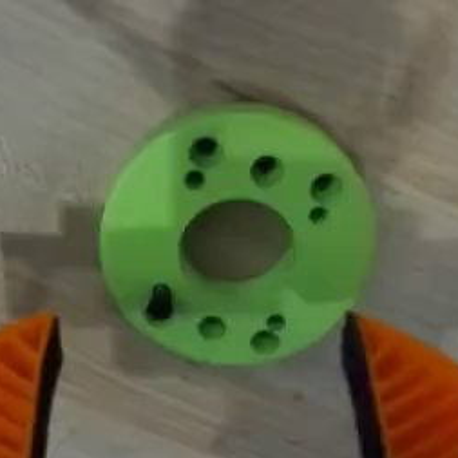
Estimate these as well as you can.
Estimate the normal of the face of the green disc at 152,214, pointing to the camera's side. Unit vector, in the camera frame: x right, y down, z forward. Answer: x=0.04, y=0.37, z=-0.93
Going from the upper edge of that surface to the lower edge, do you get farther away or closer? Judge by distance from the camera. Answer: farther away
